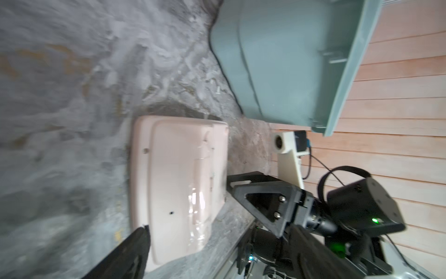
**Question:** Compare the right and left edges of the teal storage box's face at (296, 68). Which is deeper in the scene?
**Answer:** the left edge

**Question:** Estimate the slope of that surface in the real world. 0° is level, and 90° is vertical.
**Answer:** 81 degrees

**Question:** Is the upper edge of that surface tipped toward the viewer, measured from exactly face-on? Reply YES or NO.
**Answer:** YES

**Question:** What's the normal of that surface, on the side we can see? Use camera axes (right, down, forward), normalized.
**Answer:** (-0.40, 0.86, -0.30)

